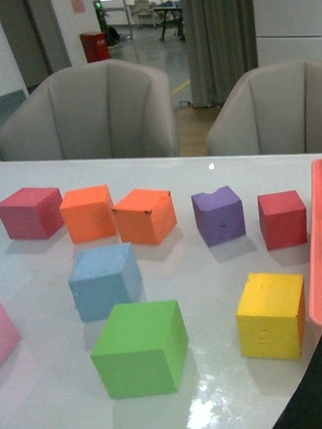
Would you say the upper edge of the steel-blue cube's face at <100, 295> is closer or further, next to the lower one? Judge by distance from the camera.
closer
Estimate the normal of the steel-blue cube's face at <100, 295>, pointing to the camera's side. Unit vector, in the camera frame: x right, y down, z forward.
x=-0.02, y=0.51, z=-0.86
